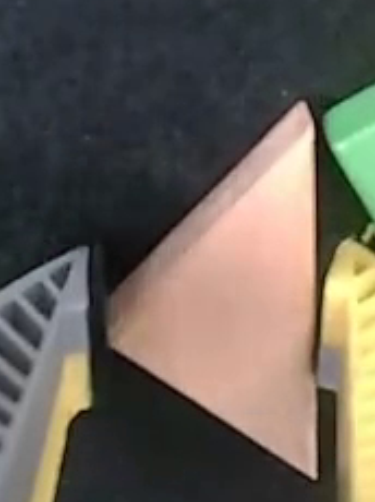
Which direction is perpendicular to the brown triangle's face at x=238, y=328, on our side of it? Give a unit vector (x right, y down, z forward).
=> (0.06, 0.52, -0.85)
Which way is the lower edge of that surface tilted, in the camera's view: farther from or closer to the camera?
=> Farther from the camera
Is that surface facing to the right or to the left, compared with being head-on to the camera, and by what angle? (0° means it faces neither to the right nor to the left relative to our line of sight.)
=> 7 deg to the right
